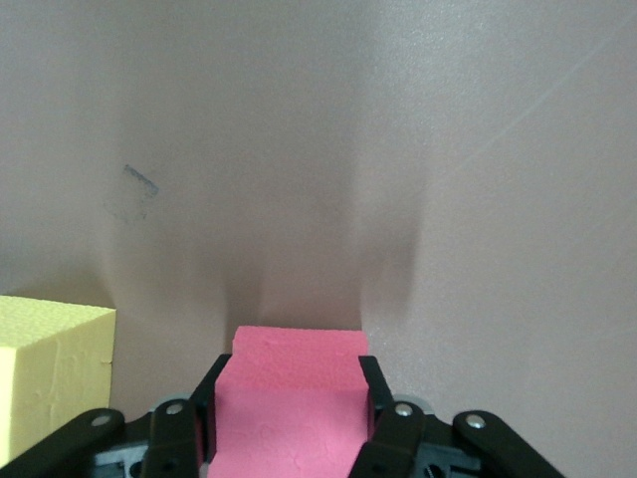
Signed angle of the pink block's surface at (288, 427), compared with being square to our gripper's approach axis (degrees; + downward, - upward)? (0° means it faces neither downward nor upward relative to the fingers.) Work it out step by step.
Normal (right, down, forward): (0.05, 0.08, -1.00)
Fingers: (0.01, -0.08, 1.00)
Result: 0

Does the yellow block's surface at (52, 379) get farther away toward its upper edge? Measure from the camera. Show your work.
Normal (right, down, forward): (0.99, 0.11, -0.06)
Result: No

